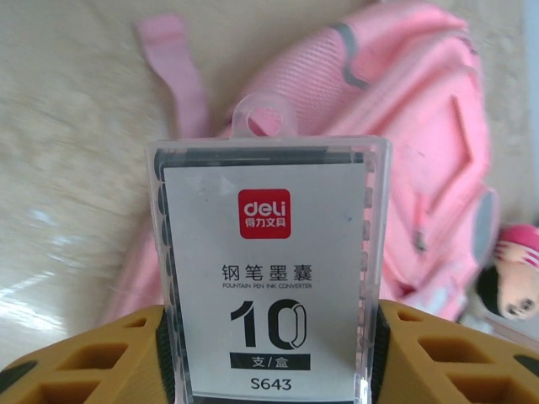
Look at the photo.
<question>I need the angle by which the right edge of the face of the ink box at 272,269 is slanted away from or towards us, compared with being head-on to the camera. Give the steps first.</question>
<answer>Normal (right, down, forward): x=-0.04, y=0.23, z=-0.97
Result: 2 degrees towards</answer>
